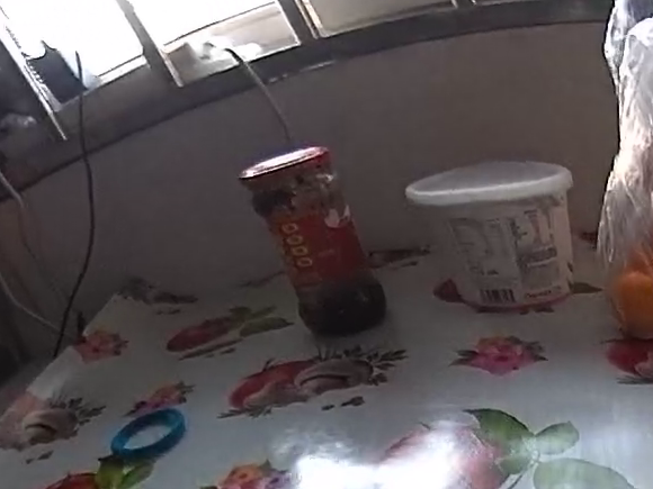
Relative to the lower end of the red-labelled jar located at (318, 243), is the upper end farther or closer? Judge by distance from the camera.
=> closer
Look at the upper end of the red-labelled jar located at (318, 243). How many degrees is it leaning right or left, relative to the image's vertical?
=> 22° left
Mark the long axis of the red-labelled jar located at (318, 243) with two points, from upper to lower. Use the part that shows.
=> (280, 155) and (352, 333)
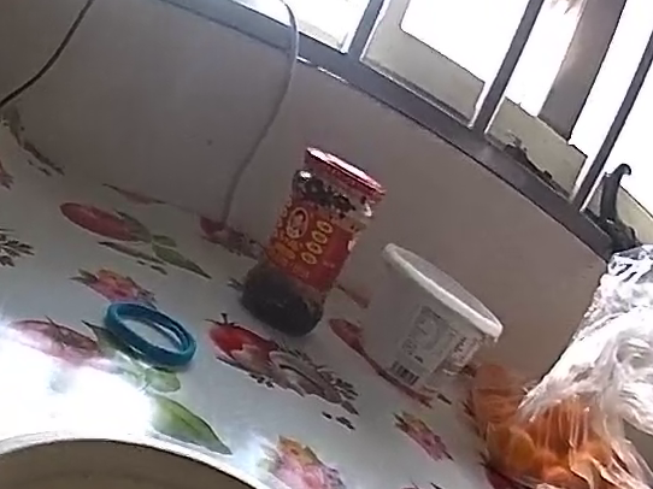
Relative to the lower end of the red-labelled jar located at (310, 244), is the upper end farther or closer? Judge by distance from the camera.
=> closer
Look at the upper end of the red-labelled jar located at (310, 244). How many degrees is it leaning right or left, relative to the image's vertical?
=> 24° right
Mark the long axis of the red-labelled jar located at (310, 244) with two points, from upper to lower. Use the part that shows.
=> (346, 162) and (272, 326)
